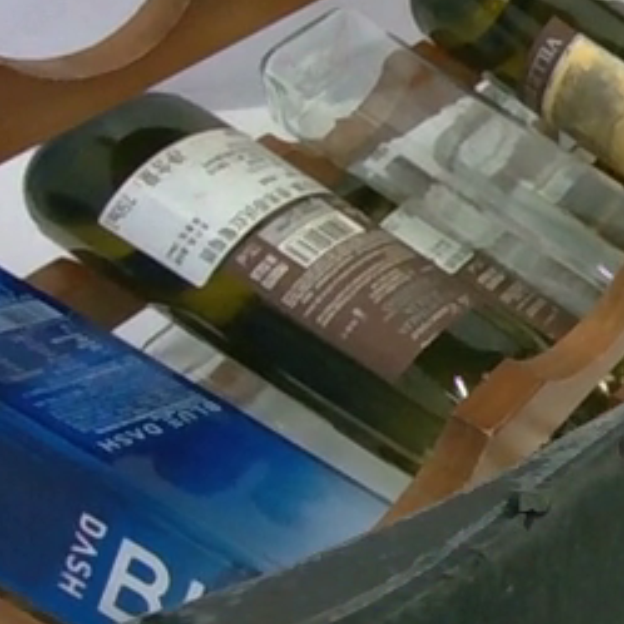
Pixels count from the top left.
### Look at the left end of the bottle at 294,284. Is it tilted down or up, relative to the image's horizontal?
up

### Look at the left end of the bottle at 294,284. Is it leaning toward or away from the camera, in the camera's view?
away

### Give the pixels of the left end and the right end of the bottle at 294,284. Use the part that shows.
67,125 and 484,417

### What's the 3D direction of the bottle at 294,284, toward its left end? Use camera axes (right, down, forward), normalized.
x=-0.71, y=-0.59, z=0.37

